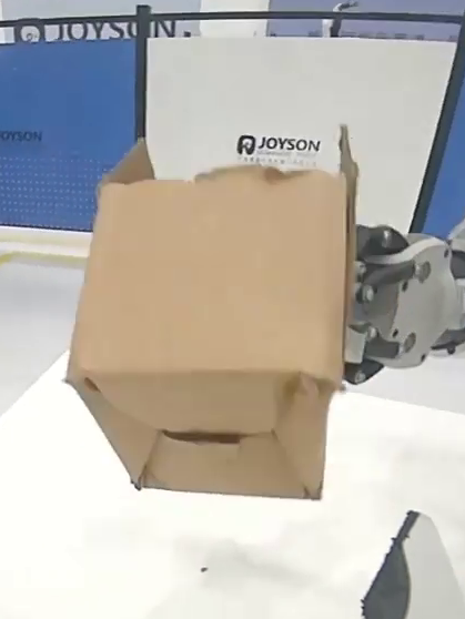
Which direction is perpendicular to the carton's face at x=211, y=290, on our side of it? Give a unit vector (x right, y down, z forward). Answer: [-0.08, -0.60, -0.80]
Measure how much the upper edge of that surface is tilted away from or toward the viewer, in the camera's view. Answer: 39° away
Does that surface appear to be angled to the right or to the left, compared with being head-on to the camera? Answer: left
